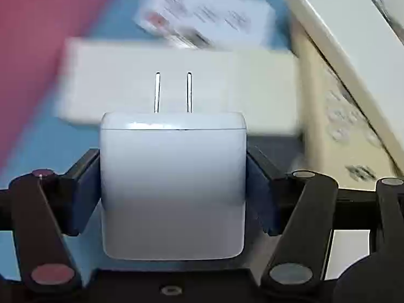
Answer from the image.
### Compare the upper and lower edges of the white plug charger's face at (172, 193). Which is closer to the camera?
Upper

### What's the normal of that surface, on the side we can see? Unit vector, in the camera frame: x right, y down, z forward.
x=0.09, y=0.20, z=-0.98

